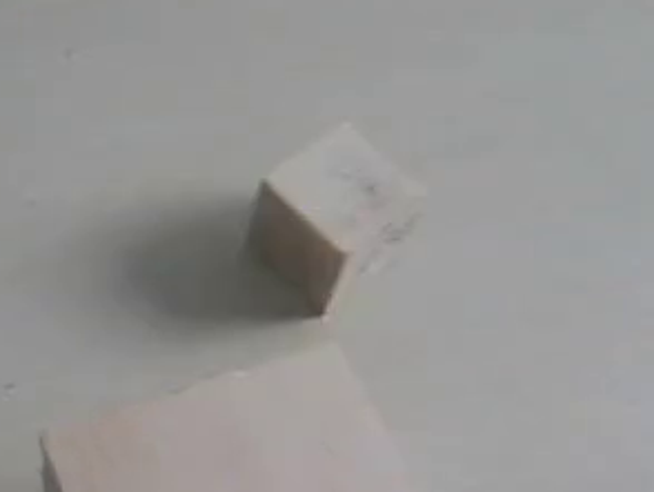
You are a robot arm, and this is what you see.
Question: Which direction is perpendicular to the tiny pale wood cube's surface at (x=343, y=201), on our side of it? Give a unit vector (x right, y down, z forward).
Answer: (0.24, -0.55, -0.80)

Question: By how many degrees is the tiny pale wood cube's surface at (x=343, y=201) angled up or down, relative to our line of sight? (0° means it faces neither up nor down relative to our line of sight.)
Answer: Up by 37°.

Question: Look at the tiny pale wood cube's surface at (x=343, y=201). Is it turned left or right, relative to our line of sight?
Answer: Right.

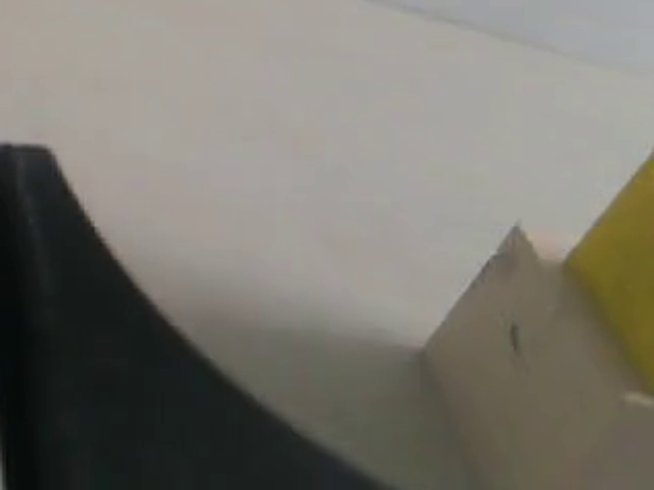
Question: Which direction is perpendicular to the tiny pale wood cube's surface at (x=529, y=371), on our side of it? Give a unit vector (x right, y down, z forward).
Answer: (-0.87, -0.18, -0.47)

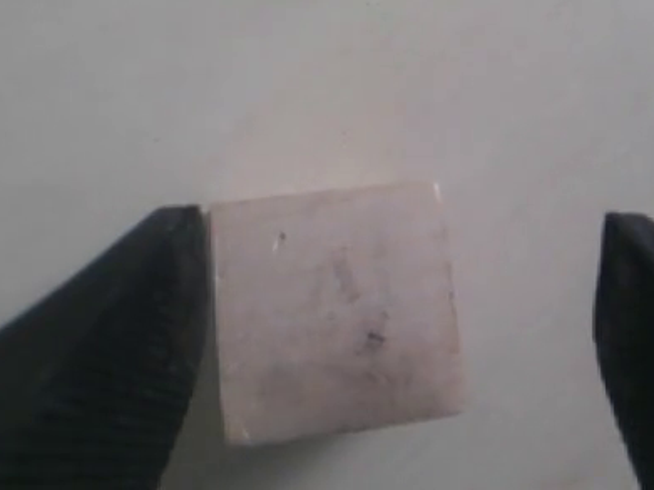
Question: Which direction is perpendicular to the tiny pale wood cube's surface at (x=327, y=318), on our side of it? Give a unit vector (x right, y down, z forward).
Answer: (0.09, 0.02, -1.00)

